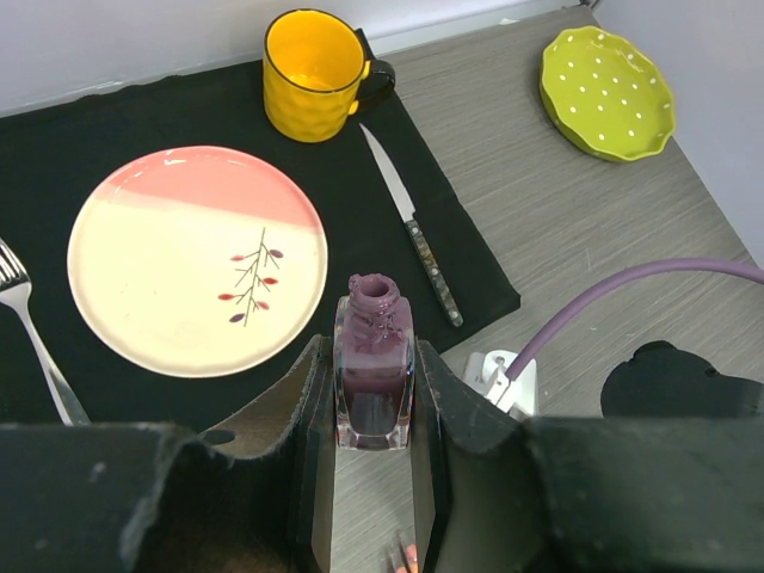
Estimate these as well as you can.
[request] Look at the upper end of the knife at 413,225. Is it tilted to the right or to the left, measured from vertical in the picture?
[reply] left
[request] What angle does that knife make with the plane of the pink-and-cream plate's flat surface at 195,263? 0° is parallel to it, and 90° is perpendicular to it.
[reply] 4 degrees
